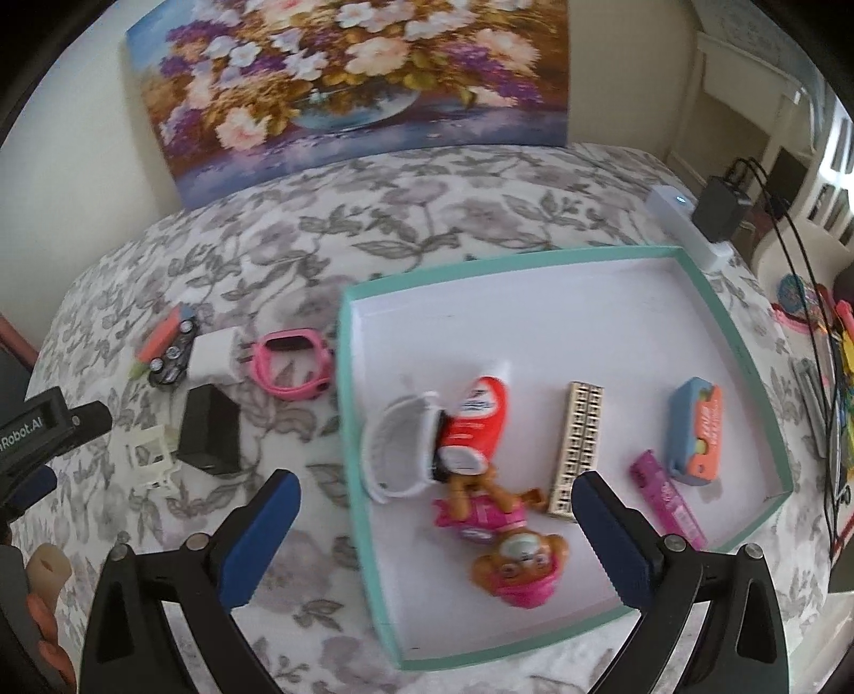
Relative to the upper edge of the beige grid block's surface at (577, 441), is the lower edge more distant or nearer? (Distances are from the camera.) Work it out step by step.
Normal (right, down, forward): (-0.10, -0.53, -0.84)
Result: nearer
